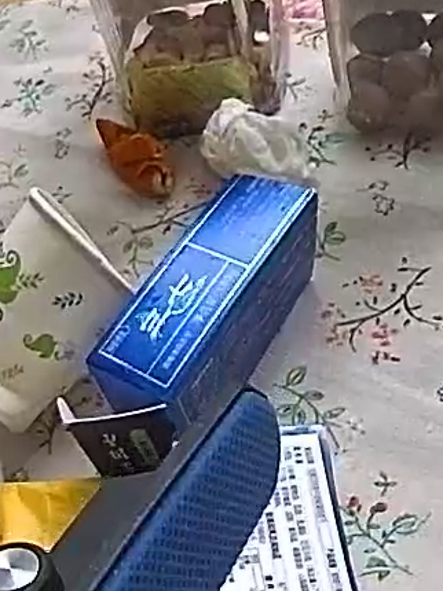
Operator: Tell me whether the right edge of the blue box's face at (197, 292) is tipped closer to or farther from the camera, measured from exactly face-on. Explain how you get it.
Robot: Normal (right, down, forward): (-0.24, -0.62, -0.75)
Result: closer to the camera
